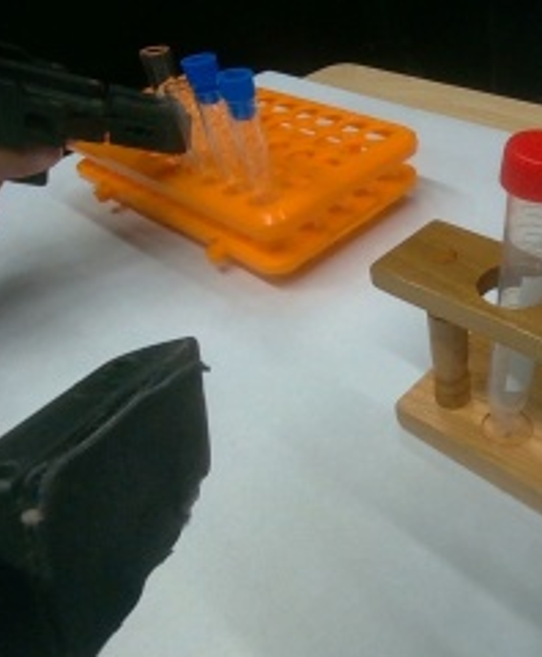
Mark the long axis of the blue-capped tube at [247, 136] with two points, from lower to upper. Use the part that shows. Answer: [259, 199] and [234, 68]
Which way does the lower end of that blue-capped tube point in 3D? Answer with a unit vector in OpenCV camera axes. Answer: x=0.15, y=0.70, z=0.70
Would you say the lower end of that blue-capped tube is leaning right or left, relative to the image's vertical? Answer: Right
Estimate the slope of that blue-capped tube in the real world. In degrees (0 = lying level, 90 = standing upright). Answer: 82 degrees
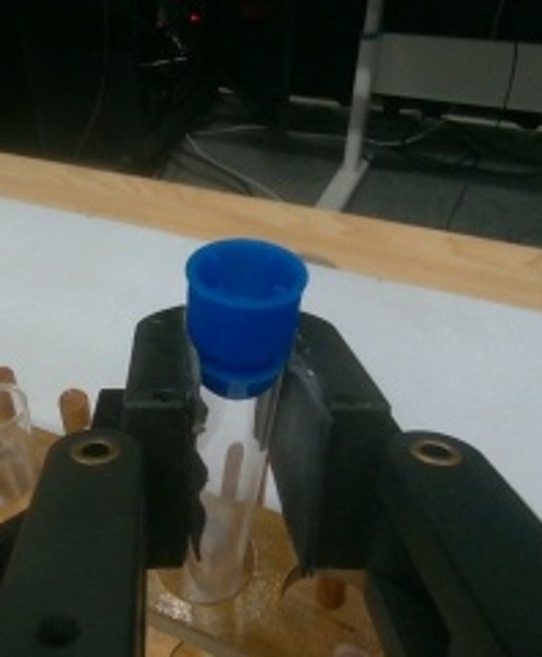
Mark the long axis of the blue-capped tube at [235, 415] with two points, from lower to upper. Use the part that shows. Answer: [222, 605] and [248, 239]
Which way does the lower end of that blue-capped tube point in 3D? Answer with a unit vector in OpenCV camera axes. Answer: x=-0.08, y=0.77, z=0.63
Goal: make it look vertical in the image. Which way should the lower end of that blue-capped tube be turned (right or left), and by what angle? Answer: Turn it right by 4 degrees
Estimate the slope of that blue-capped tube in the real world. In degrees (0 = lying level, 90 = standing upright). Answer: 87 degrees
